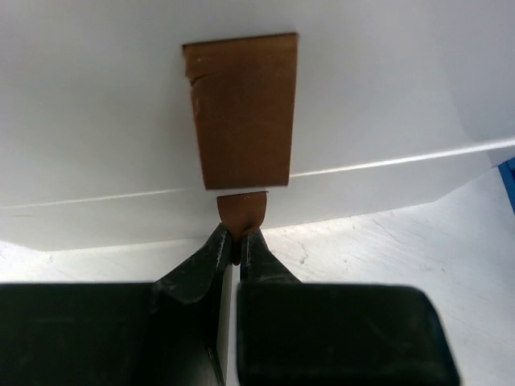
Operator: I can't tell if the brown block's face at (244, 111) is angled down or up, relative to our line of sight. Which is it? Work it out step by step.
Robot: Normal (right, down, forward): (0.07, 0.73, -0.68)
Result: Down.
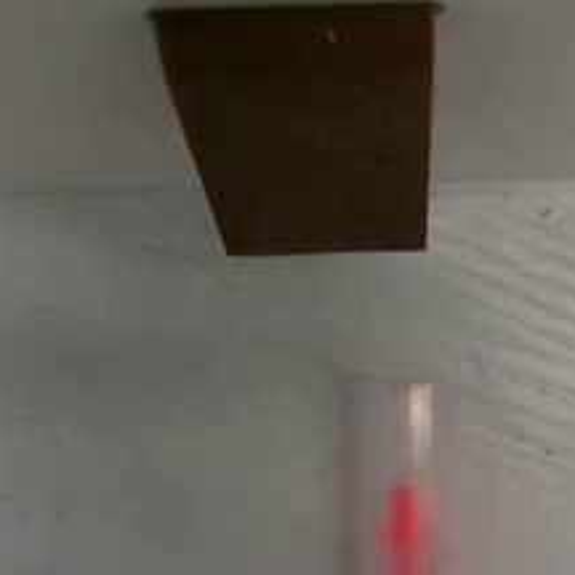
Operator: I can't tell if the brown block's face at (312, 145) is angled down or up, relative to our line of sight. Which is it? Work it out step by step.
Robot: Normal (right, down, forward): (0.00, 0.90, -0.43)
Result: Down.
